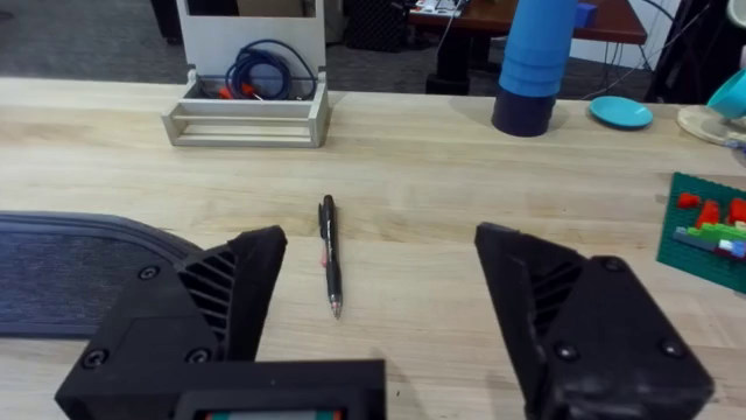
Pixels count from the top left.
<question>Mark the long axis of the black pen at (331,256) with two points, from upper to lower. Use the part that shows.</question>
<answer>(325,195) and (337,319)</answer>
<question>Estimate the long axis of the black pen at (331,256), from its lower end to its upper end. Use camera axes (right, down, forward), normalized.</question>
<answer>x=-0.14, y=-0.66, z=0.74</answer>
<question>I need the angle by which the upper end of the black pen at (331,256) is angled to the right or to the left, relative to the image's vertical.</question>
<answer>5 degrees left</answer>
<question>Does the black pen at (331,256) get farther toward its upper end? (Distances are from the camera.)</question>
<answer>yep</answer>
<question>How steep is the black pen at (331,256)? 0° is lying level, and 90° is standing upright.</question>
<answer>1 degree</answer>
